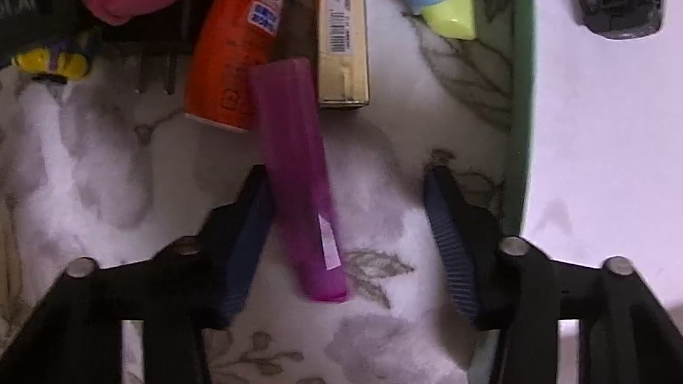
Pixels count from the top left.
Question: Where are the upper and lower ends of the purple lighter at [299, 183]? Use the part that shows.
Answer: [280, 60] and [324, 304]

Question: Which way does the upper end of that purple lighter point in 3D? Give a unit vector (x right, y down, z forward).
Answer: [-0.14, -0.93, -0.33]

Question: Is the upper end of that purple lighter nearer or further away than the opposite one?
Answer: nearer

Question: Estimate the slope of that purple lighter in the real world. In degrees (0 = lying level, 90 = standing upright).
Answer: 11°

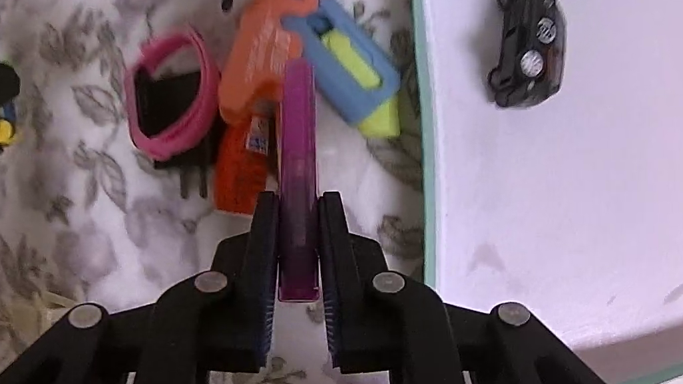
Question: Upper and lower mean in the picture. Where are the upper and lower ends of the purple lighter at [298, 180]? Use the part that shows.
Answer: [298, 58] and [298, 301]

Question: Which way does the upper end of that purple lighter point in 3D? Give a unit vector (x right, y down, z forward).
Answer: [-0.05, -0.94, 0.34]

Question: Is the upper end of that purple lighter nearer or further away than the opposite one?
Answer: further away

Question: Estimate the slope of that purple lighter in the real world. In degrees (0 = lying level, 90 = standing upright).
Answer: 17°

